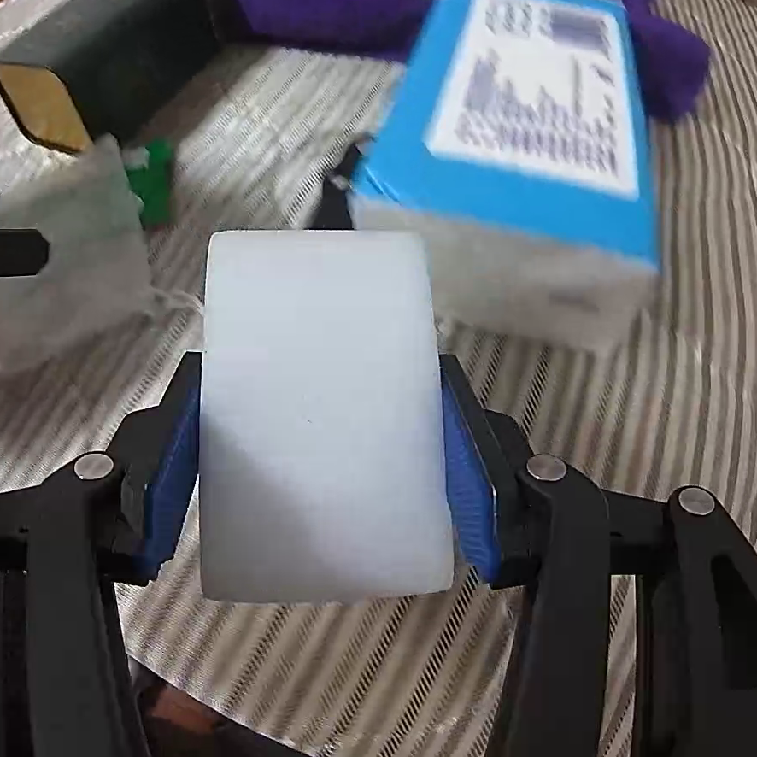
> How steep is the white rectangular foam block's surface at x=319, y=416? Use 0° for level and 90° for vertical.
11°.
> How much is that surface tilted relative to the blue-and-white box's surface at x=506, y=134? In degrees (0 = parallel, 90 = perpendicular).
12°.
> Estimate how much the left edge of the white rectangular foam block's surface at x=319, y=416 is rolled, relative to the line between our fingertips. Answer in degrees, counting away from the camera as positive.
0
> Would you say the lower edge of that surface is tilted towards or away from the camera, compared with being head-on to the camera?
Towards the camera.
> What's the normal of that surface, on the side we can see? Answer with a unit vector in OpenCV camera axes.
[0.10, -0.24, -0.97]
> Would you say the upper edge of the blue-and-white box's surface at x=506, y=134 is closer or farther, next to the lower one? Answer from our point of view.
Farther.
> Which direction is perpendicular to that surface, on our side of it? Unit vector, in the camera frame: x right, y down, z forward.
[-0.05, -0.38, -0.92]
